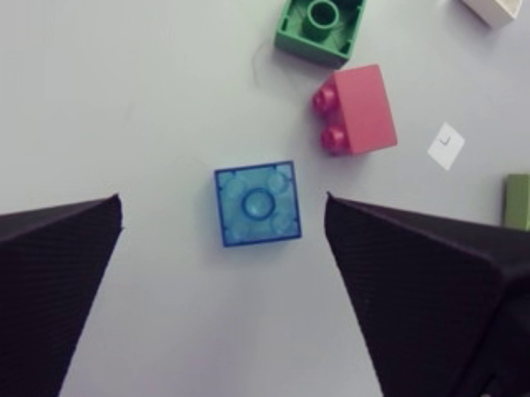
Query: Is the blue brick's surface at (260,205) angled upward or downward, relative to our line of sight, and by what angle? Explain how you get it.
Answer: Normal (right, down, forward): [0.04, 0.10, -0.99]
Result: 6 degrees downward
